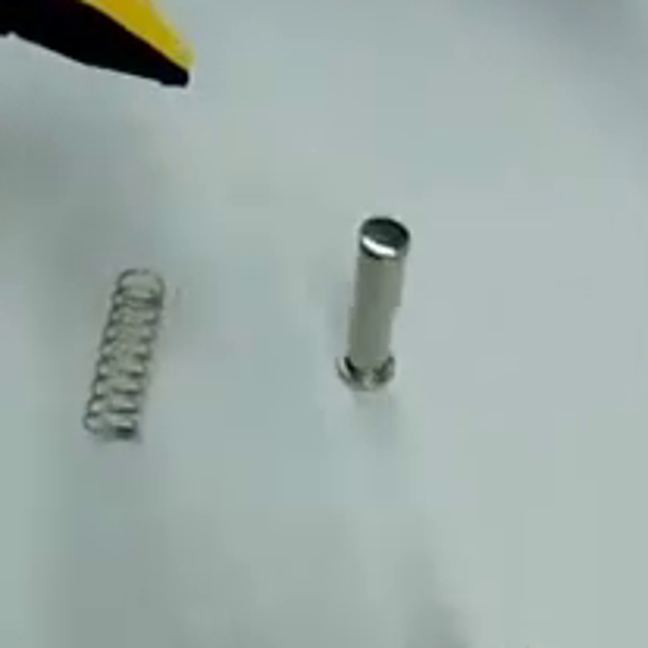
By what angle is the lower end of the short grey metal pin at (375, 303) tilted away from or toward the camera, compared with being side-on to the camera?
Away by 54°.

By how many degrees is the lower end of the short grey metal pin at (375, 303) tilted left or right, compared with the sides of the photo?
Left by 8°.

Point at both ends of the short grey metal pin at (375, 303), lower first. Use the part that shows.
(362, 390) and (386, 217)

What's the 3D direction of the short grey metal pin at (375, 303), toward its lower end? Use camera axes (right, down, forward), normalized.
[-0.02, 0.57, 0.82]

